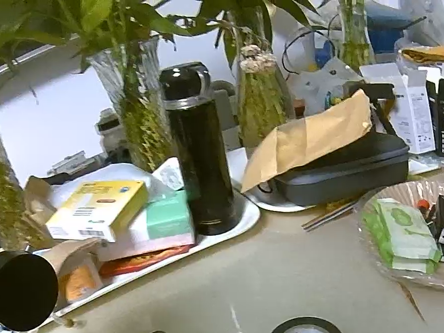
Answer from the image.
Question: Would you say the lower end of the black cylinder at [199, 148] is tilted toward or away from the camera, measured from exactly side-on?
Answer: Away.

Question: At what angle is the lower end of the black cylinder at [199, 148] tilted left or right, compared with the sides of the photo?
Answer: Right by 12 degrees.

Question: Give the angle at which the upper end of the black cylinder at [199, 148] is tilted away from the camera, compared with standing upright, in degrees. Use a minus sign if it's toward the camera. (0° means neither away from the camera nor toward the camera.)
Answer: 0

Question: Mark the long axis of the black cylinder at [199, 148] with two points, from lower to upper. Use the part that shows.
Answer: [217, 234] and [181, 65]

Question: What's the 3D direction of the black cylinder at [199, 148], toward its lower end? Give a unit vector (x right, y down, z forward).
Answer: [0.17, 0.92, 0.35]

